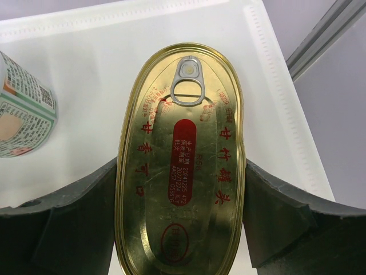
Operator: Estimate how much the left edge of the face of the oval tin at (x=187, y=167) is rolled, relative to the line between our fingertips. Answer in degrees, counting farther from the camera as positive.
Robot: 1
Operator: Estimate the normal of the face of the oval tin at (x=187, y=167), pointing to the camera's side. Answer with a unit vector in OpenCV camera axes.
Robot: (-0.01, -0.22, -0.98)
